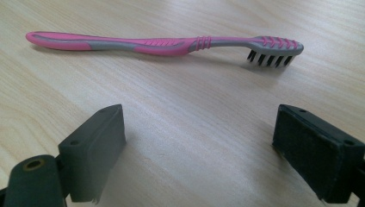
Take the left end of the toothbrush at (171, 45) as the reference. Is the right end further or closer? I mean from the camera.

Closer

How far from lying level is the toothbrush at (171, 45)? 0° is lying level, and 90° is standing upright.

4 degrees

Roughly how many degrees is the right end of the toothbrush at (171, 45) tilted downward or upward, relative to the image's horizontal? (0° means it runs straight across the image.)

2 degrees down

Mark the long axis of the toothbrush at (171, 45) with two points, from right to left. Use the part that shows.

(303, 49) and (26, 41)

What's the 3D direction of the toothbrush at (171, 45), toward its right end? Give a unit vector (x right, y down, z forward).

x=0.99, y=0.07, z=-0.12

